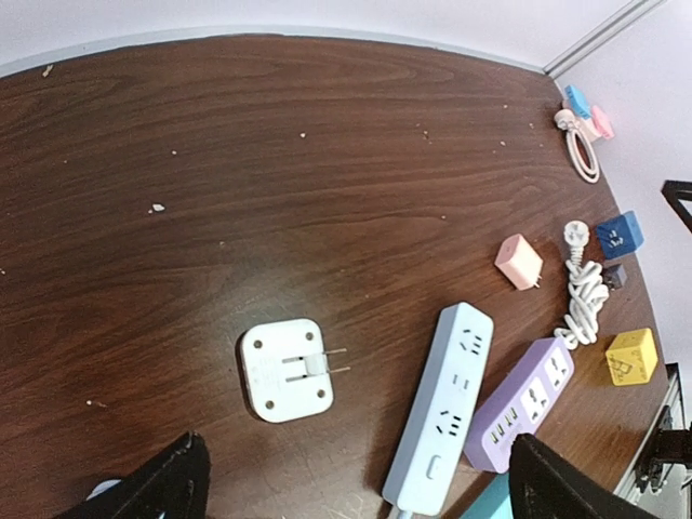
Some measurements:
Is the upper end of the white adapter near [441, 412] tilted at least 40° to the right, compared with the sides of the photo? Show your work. Ends: upper [471, 304]; lower [404, 518]
Result: no
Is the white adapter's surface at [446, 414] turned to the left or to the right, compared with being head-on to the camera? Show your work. Normal (right, down, forward): (0.40, -0.29, -0.87)
Result: to the right
